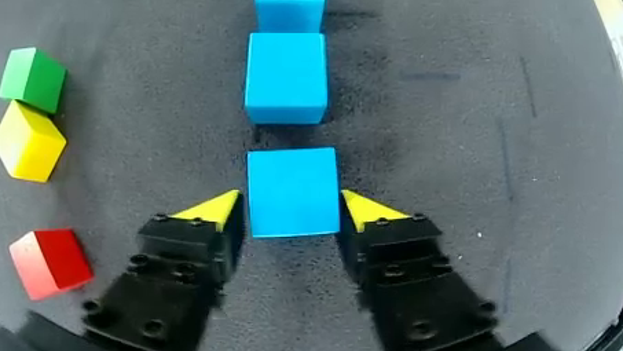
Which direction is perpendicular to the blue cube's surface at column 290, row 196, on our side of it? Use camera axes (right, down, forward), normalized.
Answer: x=0.07, y=-0.04, z=-1.00
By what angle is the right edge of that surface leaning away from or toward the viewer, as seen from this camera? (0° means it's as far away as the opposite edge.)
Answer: 0°
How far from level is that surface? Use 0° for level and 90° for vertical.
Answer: 0°
